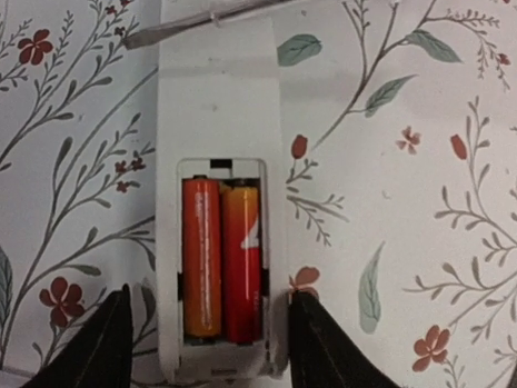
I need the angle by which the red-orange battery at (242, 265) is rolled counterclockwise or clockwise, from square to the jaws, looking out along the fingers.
3° counterclockwise.

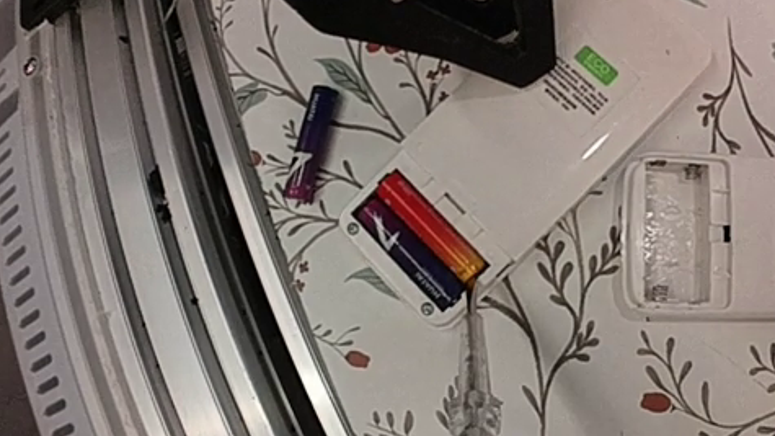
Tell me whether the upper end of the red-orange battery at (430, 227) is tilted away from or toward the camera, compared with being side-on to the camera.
Away.

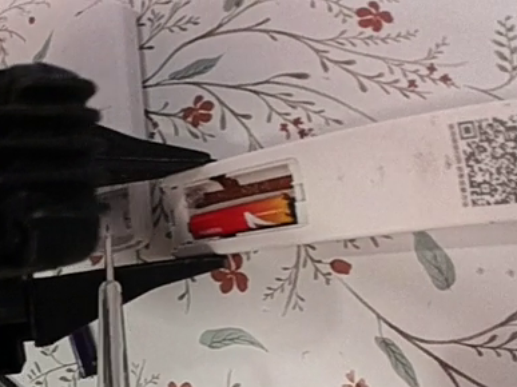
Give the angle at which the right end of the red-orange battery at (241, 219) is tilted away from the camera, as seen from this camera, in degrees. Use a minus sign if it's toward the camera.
-31

